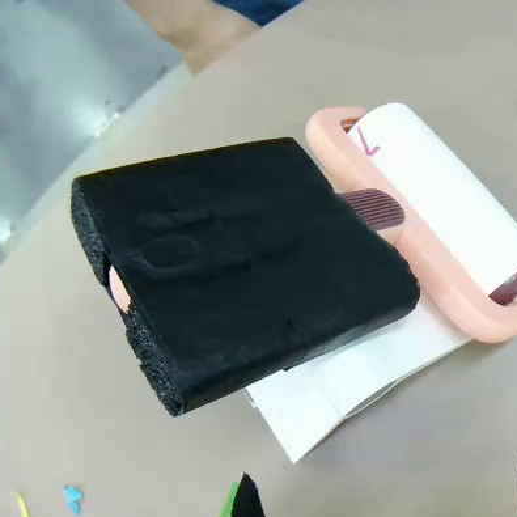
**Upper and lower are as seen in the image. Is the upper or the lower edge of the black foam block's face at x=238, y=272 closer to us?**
Lower

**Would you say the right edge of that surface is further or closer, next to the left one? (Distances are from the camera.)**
Further

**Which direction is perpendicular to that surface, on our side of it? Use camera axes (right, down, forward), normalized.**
(0.22, -0.62, -0.75)

